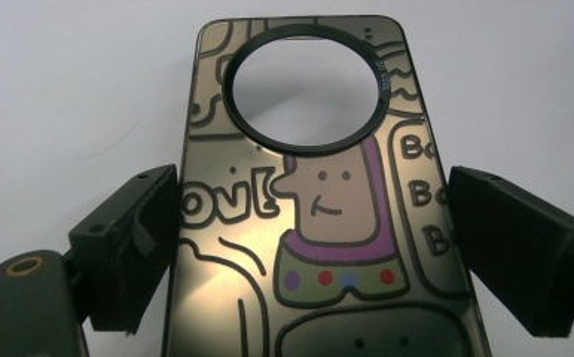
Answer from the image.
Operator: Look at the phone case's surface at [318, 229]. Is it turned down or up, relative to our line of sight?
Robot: up
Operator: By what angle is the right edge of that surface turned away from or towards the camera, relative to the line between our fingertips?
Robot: 1 deg towards
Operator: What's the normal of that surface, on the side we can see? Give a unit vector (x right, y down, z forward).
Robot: (0.00, -0.41, -0.91)
